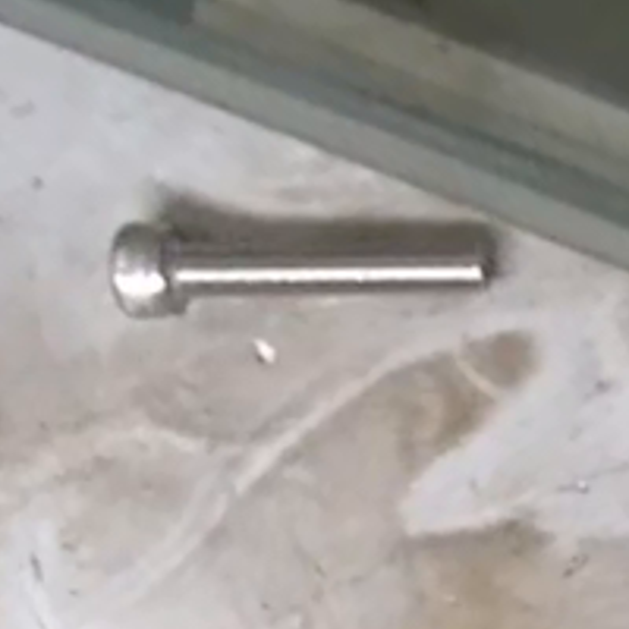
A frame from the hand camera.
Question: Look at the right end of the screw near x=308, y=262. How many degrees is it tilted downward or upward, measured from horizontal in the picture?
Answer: 2° up

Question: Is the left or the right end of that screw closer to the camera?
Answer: right

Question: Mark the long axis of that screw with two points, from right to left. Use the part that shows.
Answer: x=499, y=257 and x=110, y=267

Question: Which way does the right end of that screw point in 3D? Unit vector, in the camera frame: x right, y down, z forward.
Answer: x=0.96, y=-0.04, z=-0.27

